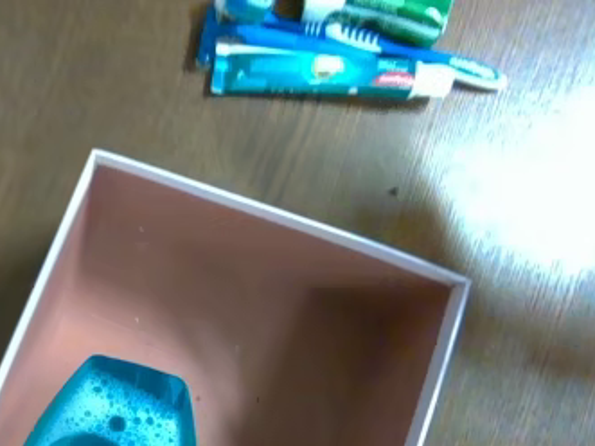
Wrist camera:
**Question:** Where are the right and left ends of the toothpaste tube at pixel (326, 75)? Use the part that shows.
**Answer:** (451, 85) and (212, 66)

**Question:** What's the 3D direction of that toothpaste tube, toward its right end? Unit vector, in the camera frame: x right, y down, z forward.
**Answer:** (0.98, 0.16, 0.09)

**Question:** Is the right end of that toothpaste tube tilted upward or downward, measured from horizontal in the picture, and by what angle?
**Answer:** Down by 5°.

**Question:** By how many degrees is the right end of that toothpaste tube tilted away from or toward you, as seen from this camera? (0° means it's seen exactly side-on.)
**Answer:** Away by 5°.

